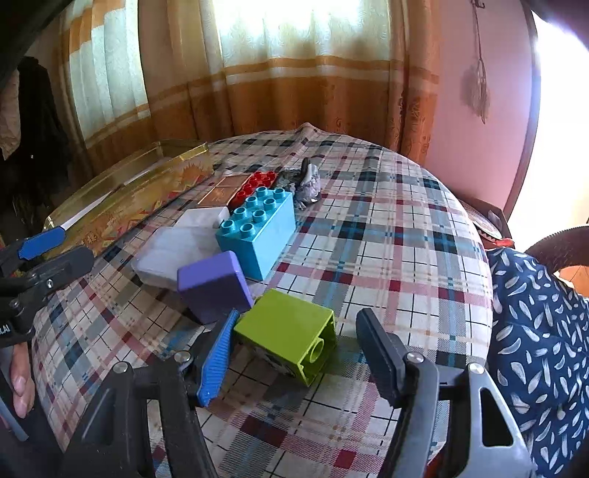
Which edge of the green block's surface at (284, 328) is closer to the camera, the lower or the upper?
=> The lower edge.
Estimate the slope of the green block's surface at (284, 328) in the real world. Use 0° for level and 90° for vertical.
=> 3°.
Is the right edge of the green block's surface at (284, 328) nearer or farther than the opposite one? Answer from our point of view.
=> Nearer.
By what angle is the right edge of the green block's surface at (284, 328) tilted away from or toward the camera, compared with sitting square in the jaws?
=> 10° toward the camera.
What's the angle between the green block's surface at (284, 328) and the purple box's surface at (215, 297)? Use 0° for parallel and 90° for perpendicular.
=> 88°.
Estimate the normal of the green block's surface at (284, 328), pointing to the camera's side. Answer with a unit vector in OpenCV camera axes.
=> [-0.17, -0.78, -0.61]
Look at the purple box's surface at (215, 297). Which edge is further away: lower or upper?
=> The lower edge.
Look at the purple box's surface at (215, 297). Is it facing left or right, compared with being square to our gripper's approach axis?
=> Right.
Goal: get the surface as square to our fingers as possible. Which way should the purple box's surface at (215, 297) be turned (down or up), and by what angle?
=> Turn it 26° up.
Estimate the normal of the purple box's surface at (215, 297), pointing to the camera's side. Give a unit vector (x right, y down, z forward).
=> [0.33, 0.57, -0.76]
